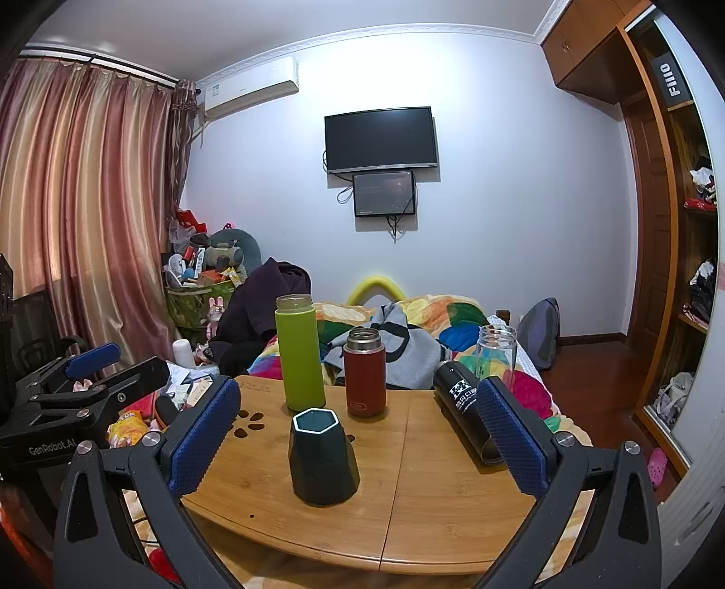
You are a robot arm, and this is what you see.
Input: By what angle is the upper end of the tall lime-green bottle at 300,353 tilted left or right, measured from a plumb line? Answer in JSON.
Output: {"direction": "left", "degrees": 1}
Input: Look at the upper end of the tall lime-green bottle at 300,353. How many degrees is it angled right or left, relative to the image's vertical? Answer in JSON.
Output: {"direction": "left", "degrees": 6}
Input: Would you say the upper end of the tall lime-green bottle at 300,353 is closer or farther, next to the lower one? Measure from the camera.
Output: Closer
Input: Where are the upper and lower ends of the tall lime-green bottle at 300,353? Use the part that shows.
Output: 294,294 and 307,411
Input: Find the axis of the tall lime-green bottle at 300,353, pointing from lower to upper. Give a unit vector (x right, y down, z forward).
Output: (-0.04, -0.99, -0.14)
